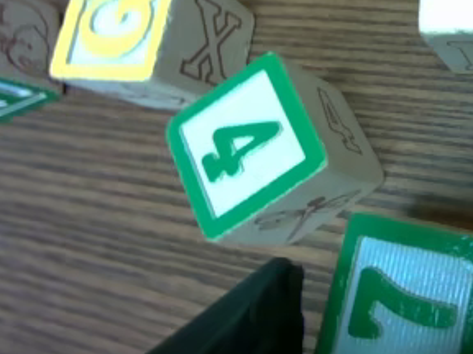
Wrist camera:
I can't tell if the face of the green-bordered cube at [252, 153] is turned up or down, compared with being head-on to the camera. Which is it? up
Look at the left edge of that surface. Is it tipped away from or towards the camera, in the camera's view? away from the camera
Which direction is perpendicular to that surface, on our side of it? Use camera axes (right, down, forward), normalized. x=-0.57, y=-0.16, z=-0.81
